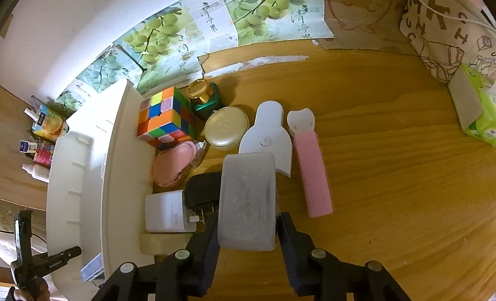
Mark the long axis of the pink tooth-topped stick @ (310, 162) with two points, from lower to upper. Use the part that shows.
(321, 216) and (296, 109)
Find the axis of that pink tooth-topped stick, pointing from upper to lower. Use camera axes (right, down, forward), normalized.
[0.17, 0.94, -0.30]
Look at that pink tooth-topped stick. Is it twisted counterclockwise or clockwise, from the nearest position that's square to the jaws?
Counterclockwise
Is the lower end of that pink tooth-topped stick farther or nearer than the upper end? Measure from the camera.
Nearer
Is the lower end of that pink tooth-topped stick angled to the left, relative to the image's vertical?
No
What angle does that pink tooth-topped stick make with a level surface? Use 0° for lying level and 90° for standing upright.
5 degrees
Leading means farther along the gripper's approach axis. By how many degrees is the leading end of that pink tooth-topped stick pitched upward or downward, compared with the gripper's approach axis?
63 degrees upward
